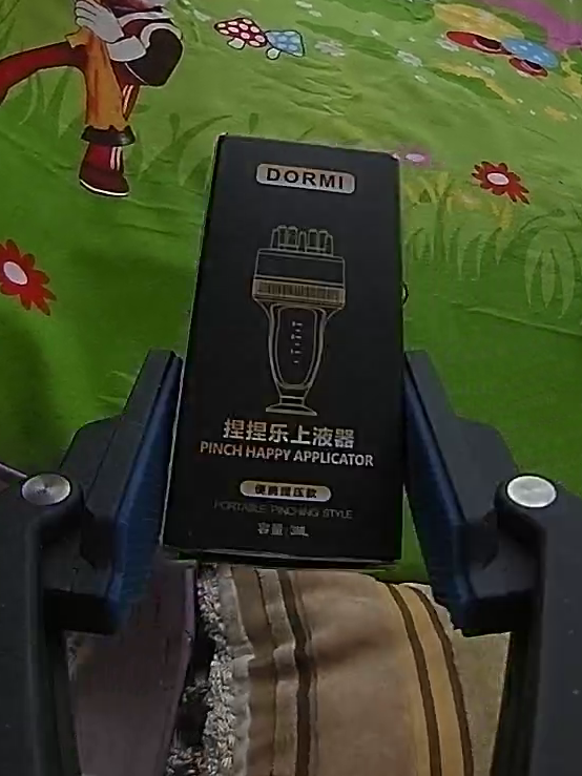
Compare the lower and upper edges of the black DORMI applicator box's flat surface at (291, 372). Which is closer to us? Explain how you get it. Normal (right, down, forward): (0.12, -0.24, -0.96)
Result: the lower edge
